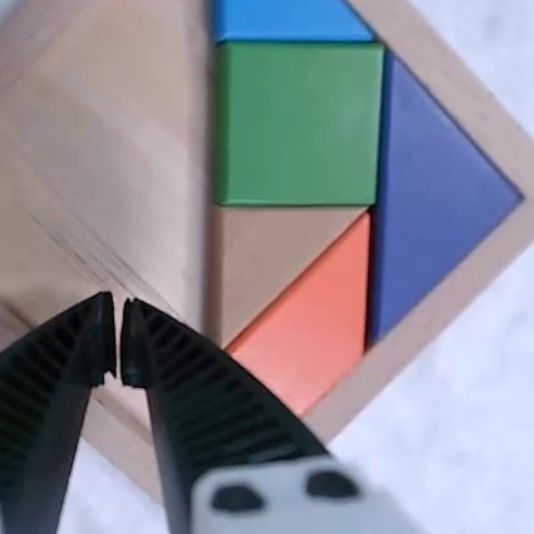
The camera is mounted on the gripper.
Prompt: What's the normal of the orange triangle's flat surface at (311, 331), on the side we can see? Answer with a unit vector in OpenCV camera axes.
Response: (0.29, 0.20, -0.94)

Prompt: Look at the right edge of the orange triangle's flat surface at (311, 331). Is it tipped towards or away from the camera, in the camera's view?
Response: Away

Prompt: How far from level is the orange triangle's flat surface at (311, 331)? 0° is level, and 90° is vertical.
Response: 1°

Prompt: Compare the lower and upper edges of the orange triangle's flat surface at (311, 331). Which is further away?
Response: Lower

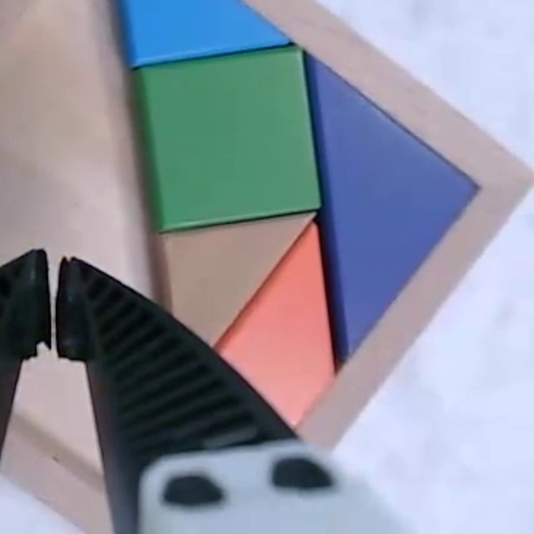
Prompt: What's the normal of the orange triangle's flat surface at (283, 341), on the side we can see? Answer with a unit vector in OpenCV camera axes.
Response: (0.30, 0.16, -0.94)

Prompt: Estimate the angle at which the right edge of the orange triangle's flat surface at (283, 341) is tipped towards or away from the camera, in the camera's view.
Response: Away by 19°

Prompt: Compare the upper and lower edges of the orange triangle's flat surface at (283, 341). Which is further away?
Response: Lower

